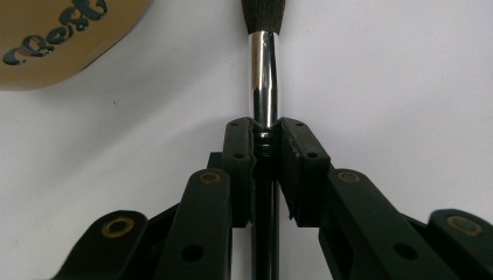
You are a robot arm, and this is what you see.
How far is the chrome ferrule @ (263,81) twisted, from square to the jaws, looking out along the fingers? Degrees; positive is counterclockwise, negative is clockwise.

2

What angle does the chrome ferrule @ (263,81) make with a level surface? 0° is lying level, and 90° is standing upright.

4 degrees.

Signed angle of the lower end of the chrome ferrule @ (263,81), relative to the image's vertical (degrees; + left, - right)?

-2

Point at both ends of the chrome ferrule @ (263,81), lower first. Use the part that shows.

(265,127) and (262,31)

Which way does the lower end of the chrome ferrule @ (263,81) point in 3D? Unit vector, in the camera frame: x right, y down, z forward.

x=0.04, y=0.99, z=0.16

